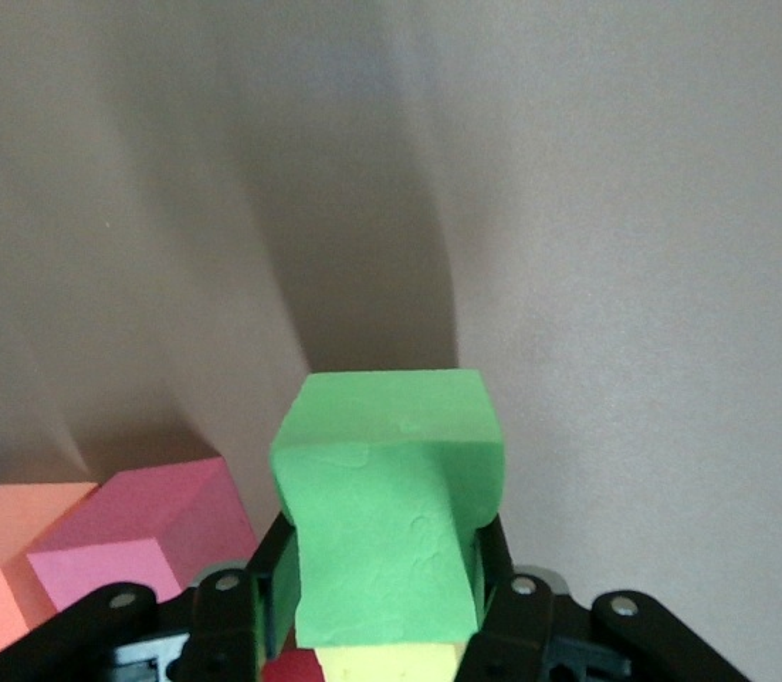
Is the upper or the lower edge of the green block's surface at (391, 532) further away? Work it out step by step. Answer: Normal (right, down, forward): x=-0.02, y=0.22, z=-0.97
Result: Lower.
